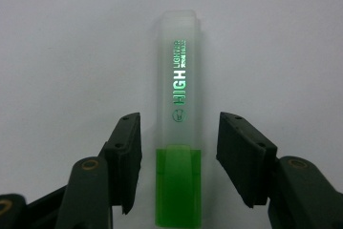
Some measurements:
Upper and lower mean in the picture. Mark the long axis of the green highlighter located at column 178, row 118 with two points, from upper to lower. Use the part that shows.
column 177, row 11 and column 179, row 227
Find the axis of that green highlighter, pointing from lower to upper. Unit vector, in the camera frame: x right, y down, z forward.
(0.00, -0.98, 0.18)
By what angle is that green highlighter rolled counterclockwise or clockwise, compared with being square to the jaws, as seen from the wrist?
0 degrees
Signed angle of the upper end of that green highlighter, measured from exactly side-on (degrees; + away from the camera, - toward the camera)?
12
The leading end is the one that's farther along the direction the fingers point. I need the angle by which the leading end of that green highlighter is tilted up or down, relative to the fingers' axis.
62 degrees up
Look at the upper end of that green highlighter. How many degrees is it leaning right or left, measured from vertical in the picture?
1 degree left
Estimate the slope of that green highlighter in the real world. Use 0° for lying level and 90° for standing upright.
1 degree
